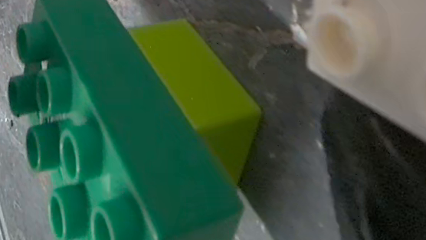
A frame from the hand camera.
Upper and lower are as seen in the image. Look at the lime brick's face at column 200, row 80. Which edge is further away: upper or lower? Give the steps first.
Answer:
Normal (right, down, forward): [0.20, -0.66, -0.72]
Result: the upper edge
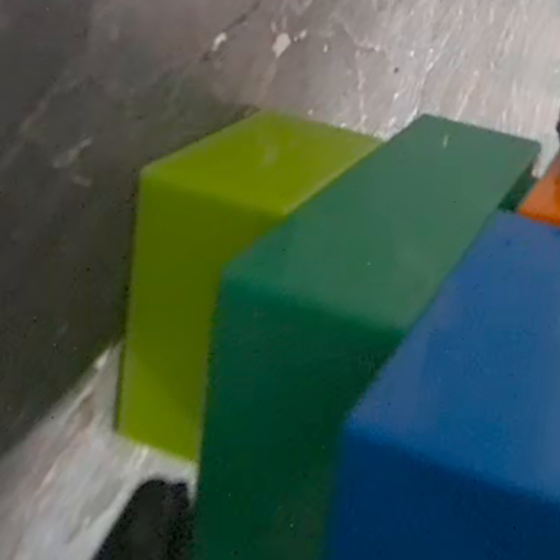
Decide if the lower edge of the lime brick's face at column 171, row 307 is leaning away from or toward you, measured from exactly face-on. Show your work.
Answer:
Normal (right, down, forward): [-0.34, 0.38, -0.86]
Result: away from me
